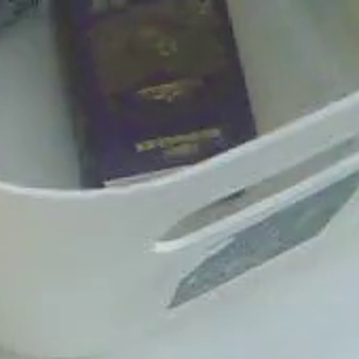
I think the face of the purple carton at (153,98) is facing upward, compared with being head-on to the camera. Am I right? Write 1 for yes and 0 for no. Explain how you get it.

Normal (right, down, forward): [0.07, -0.51, -0.86]
Result: 1

